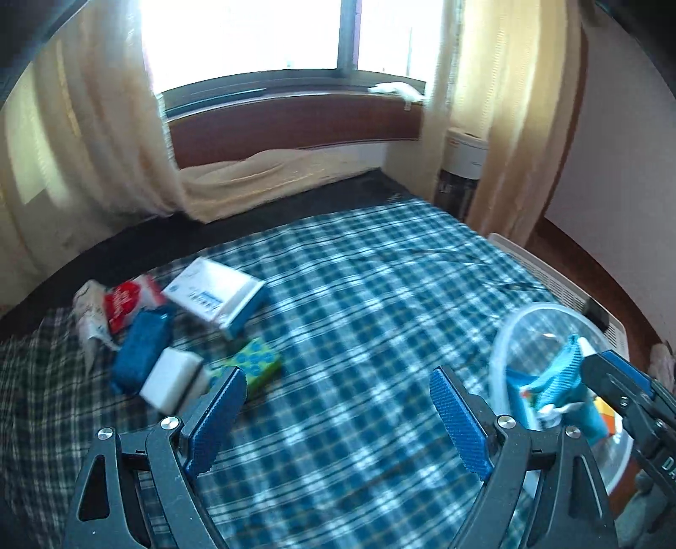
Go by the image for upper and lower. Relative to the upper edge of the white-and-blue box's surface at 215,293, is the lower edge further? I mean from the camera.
no

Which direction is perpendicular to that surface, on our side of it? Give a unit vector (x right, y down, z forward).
[0.06, -0.72, -0.69]

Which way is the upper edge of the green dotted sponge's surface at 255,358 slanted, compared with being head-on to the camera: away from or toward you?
away

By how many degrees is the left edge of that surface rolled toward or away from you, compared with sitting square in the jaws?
2° toward

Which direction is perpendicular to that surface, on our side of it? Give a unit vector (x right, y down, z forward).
[0.05, -0.73, -0.68]

